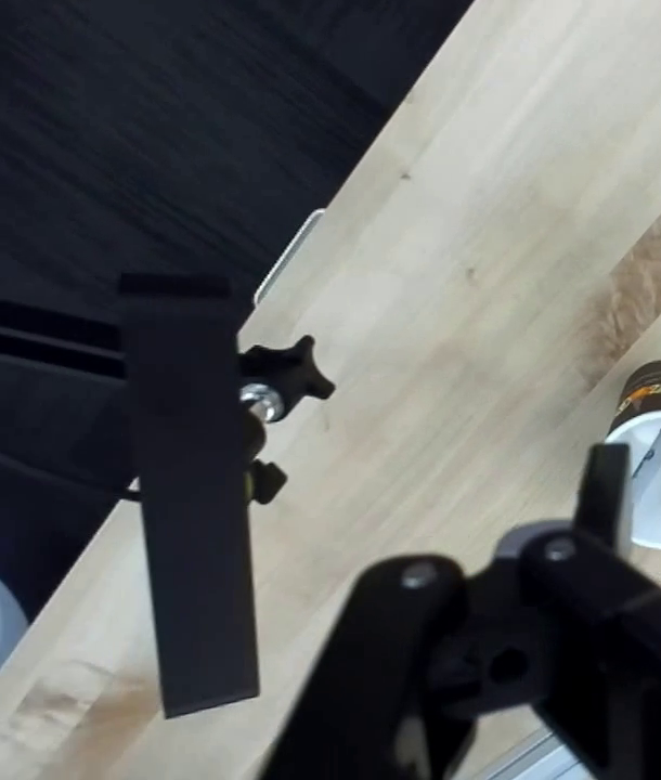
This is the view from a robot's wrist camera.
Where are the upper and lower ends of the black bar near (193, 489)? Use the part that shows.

(172, 277) and (214, 706)

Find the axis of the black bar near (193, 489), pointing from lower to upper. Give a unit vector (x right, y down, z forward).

(-0.04, -0.96, -0.28)

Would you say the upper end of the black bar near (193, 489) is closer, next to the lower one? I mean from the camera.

Yes.

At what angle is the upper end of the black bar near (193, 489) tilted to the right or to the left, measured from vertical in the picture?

Left by 6 degrees.

